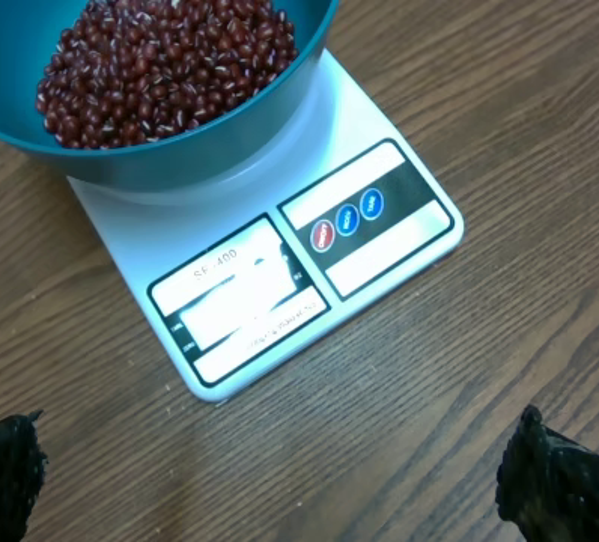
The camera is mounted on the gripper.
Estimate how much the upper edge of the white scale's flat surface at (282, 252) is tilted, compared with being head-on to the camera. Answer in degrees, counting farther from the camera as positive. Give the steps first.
Normal (right, down, forward): [0.02, -0.24, -0.97]
Result: 16
